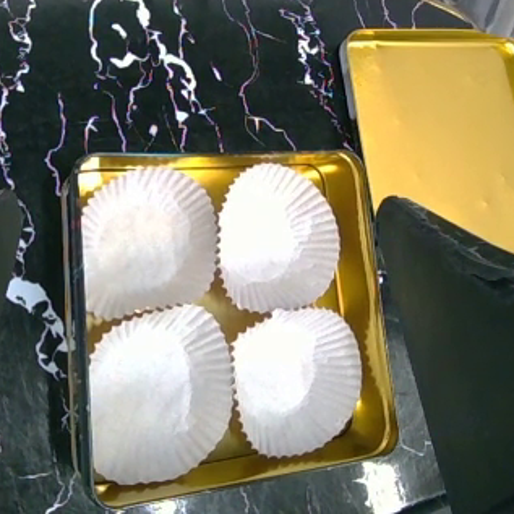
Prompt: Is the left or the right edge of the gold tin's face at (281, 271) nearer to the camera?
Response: the left edge

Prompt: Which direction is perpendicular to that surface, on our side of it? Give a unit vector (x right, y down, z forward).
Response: x=0.37, y=-0.07, z=-0.93

